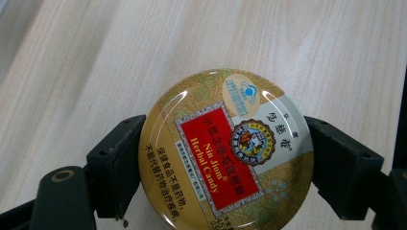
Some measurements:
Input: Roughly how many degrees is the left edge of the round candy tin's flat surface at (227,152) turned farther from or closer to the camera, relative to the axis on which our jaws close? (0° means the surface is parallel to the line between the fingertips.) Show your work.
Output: Normal (right, down, forward): [0.01, -0.13, -0.99]
Line between the fingertips: [1.00, 0.00, 0.00]
Result: 0 degrees
